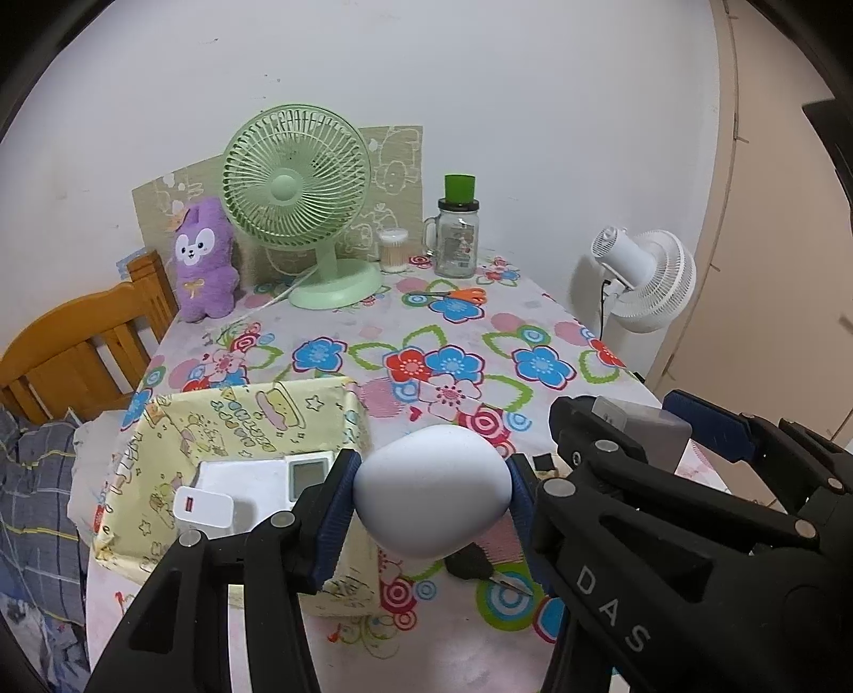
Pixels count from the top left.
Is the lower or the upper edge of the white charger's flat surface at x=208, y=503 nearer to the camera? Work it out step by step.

Normal (right, down, forward): x=0.41, y=-0.76, z=-0.51
Result: The lower edge.

